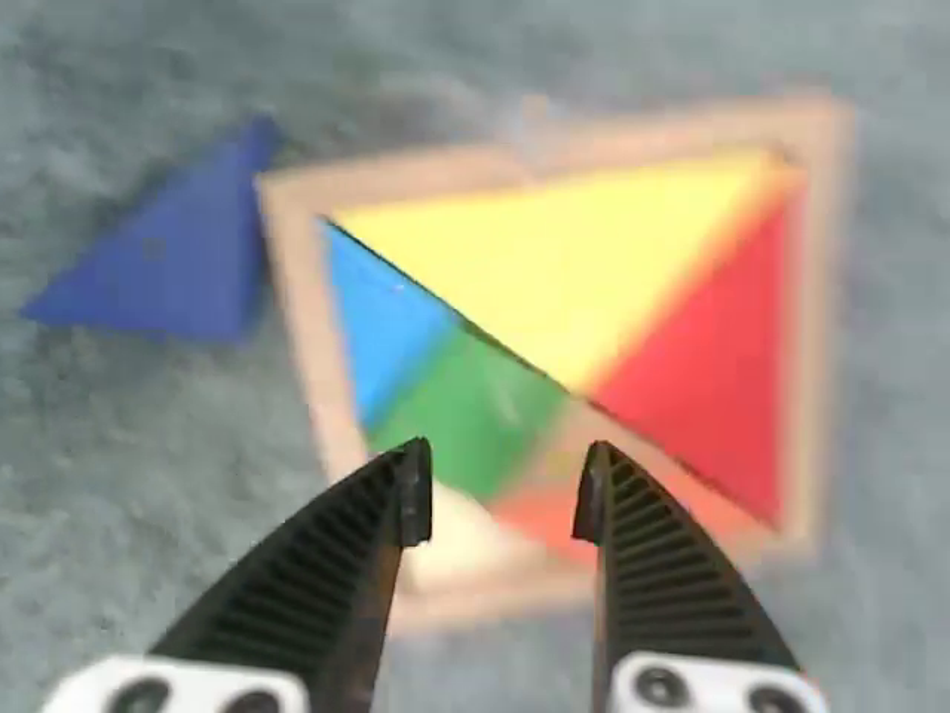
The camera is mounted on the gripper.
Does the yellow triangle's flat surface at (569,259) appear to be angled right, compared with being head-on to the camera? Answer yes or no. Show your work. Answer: Normal (right, down, forward): x=0.08, y=0.33, z=-0.94
Result: yes
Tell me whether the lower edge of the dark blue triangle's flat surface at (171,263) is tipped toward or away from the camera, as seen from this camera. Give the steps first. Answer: Normal (right, down, forward): x=0.08, y=0.31, z=-0.95
Result: away from the camera
